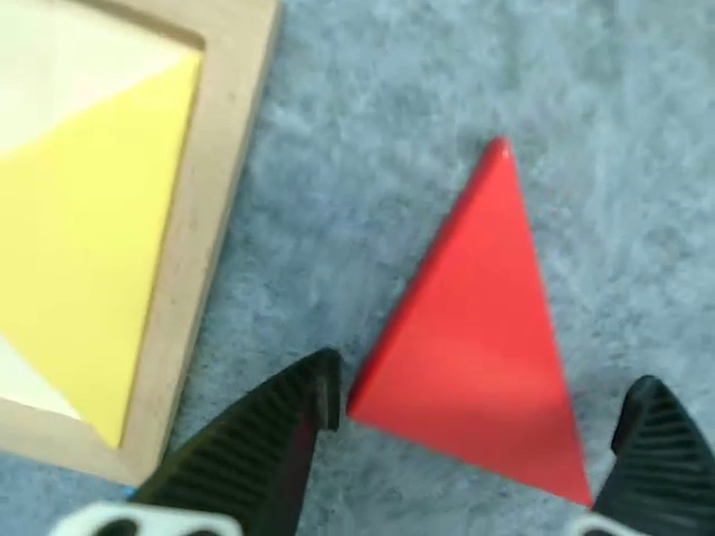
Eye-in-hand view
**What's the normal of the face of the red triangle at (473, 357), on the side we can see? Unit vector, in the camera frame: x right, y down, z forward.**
x=-0.05, y=0.45, z=-0.89

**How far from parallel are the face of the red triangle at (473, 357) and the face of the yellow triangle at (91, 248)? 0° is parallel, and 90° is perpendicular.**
0 degrees

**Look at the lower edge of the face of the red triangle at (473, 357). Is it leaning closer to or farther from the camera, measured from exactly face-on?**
farther

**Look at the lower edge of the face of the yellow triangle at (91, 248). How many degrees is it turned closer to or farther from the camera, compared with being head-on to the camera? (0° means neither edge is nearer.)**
farther by 28 degrees

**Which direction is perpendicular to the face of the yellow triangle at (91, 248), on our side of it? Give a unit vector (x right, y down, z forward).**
x=-0.05, y=0.44, z=-0.90

